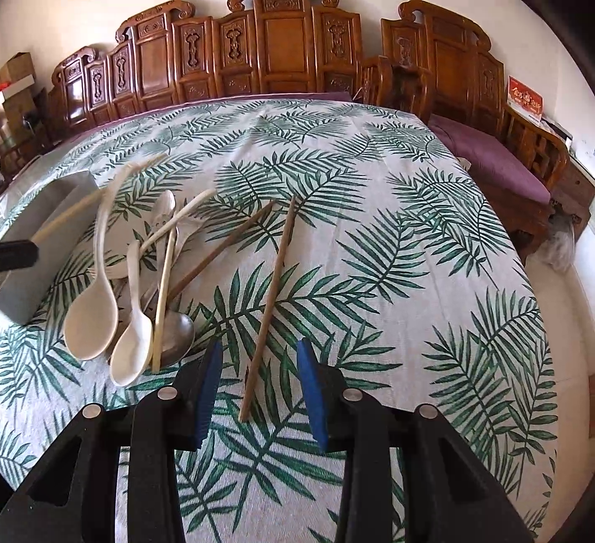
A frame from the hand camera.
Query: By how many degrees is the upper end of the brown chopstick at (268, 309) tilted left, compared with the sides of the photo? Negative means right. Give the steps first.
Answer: Ends: upper (294, 196); lower (240, 421)
Result: -13
